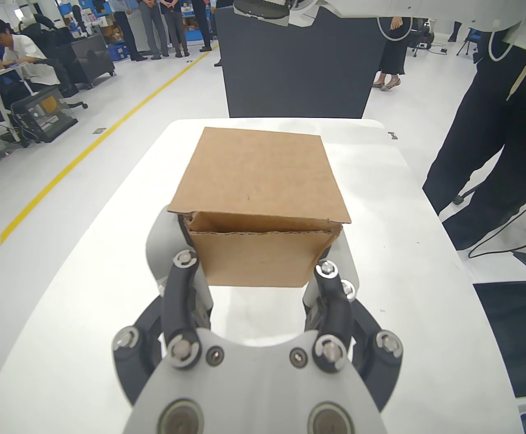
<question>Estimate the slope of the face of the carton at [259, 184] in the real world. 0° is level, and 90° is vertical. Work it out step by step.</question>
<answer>Normal (right, down, forward): x=0.08, y=-0.64, z=-0.76
Up: x=-0.05, y=-0.64, z=-0.77
Result: 7 degrees</answer>
